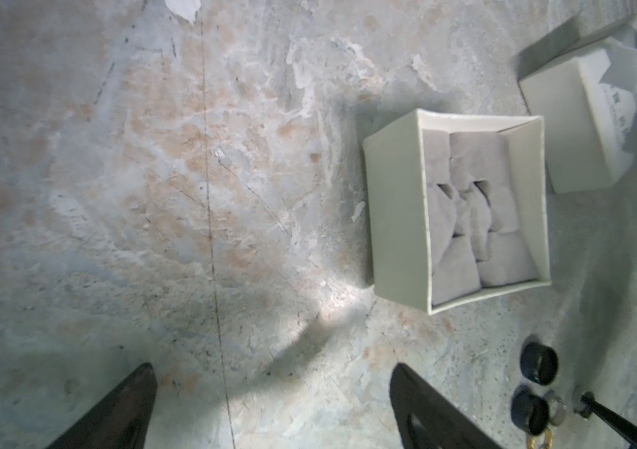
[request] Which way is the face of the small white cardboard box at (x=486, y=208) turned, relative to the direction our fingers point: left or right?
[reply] Right.
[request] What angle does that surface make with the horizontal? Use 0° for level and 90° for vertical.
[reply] 11°.
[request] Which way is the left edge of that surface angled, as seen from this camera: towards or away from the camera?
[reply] Towards.
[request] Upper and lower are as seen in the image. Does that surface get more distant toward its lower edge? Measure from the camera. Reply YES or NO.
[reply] NO
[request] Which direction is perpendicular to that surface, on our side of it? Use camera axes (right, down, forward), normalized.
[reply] (0.49, -0.18, -0.85)
